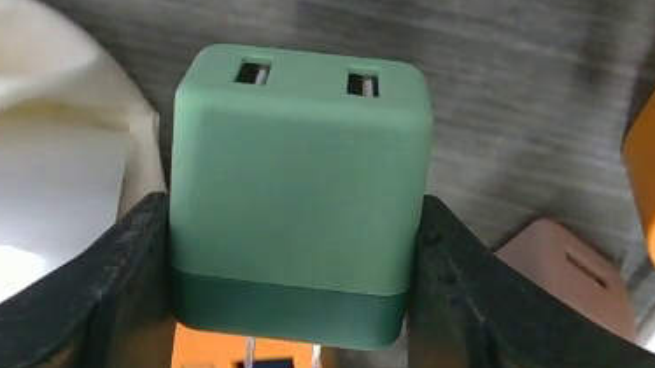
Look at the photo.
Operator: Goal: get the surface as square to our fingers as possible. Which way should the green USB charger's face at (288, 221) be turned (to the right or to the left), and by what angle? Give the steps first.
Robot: Normal (right, down, forward): [-0.07, 0.43, -0.90]
Fingers: [-0.02, -0.82, 0.57]
Result: Turn it 7° right.
